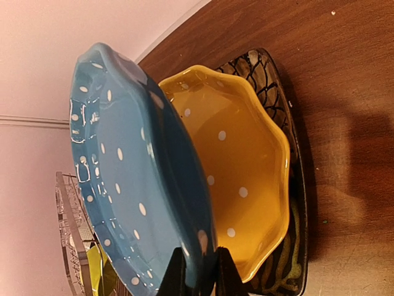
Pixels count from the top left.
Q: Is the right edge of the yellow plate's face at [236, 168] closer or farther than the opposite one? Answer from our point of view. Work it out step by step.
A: Normal (right, down, forward): [-0.73, 0.00, -0.69]
Result: closer
